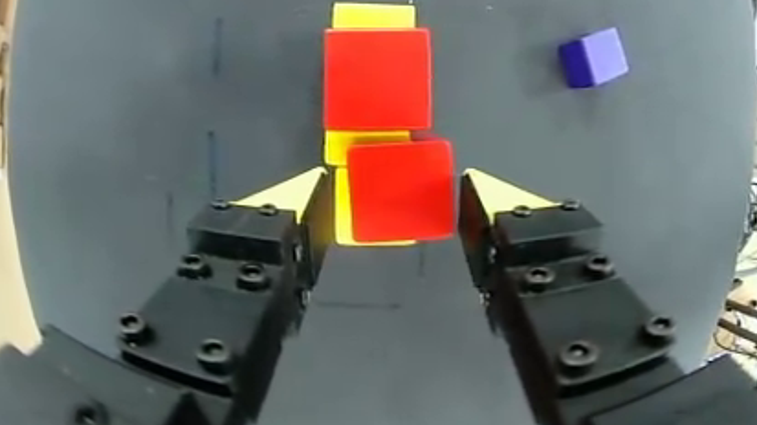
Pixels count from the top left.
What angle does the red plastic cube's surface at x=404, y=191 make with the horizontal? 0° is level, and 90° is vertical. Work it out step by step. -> Normal (right, down, forward): (-0.03, 0.27, -0.96)
Up: (0.03, 0.28, -0.96)
Result: 4 degrees.
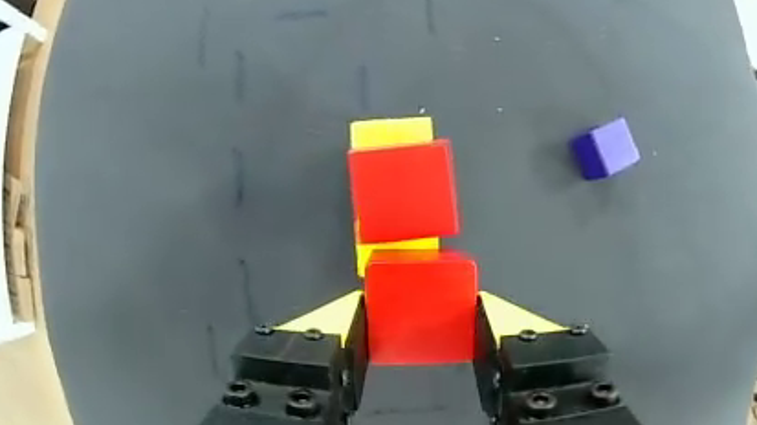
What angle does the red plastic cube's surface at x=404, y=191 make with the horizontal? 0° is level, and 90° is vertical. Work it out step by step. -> Normal (right, down, forward): (-0.01, 0.02, -1.00)
Up: (-0.02, 0.01, -1.00)
Result: 1 degree.
